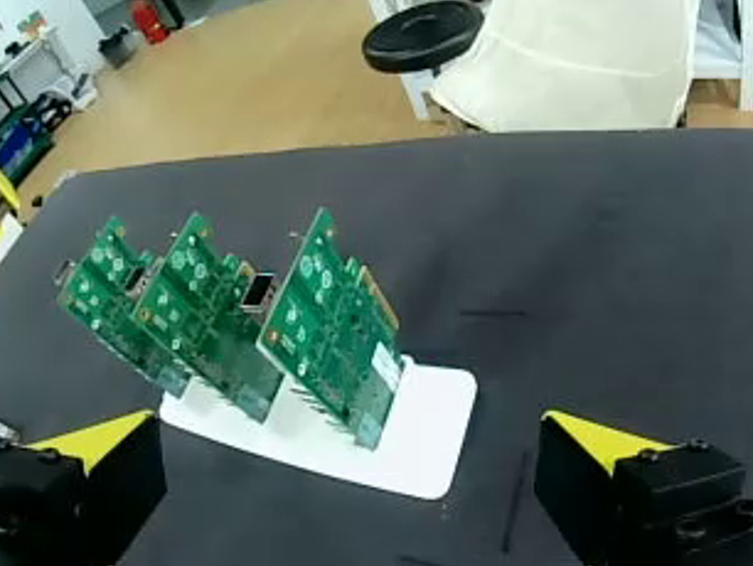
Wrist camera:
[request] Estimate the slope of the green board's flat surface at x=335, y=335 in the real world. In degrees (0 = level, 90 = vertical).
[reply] 90°.
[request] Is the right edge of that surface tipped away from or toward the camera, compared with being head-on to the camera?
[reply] Away.
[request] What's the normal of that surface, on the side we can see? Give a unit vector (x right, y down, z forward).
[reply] (0.89, 0.05, -0.46)
